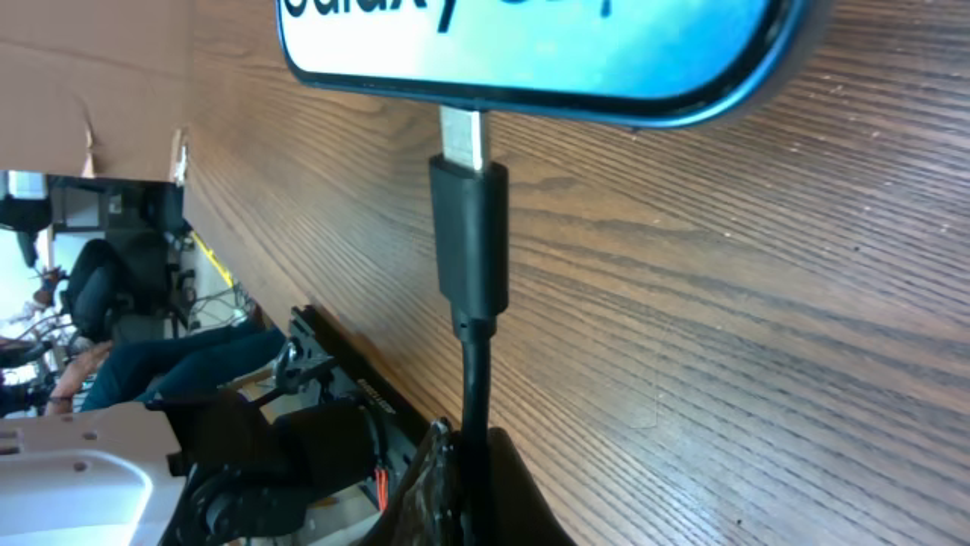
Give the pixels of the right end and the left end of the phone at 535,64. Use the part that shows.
809,79 and 281,51
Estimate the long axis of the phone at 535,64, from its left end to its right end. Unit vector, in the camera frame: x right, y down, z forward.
(0.74, 0.30, -0.60)
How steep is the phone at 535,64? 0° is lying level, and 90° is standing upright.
2°.
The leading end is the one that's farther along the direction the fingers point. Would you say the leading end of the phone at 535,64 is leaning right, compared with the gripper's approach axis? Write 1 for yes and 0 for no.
0
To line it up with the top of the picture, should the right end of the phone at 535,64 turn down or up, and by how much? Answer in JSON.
{"turn": "up", "degrees": 3}
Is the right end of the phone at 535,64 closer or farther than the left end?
Closer.
